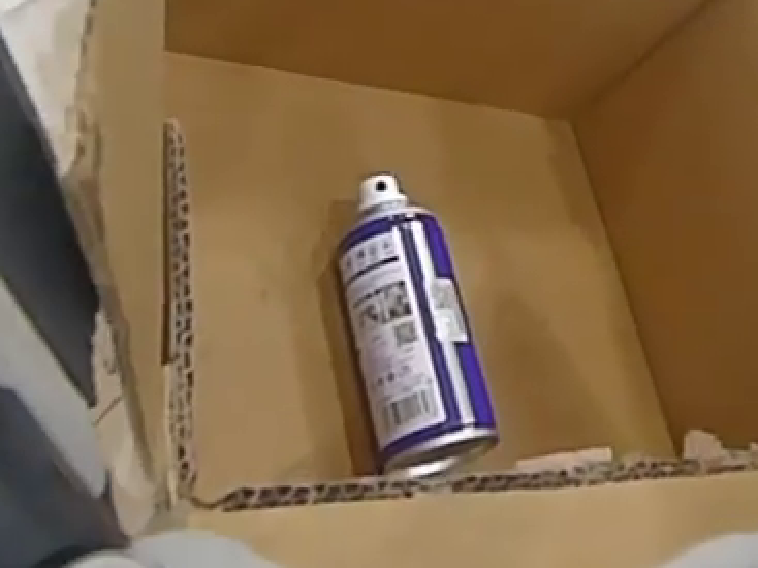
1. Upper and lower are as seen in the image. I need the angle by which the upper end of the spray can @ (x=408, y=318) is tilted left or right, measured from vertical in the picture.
14° left
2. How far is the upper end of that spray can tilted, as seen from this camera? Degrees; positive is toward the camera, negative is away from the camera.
-18
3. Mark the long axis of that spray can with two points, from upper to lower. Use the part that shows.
(x=373, y=176) and (x=445, y=471)
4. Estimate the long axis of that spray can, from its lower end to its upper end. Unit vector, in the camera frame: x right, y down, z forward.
x=-0.22, y=-0.91, z=0.34
